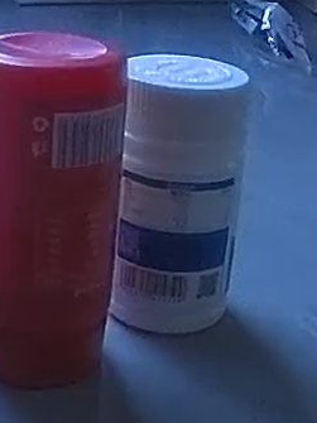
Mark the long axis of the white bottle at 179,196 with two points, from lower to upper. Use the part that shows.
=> 164,336 and 190,56
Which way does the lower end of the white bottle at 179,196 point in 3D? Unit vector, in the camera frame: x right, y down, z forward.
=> [-0.09, 0.93, 0.36]
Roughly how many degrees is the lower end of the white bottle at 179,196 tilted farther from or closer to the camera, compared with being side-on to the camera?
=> 21 degrees farther
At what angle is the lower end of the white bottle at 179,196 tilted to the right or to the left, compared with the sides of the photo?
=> 5 degrees left
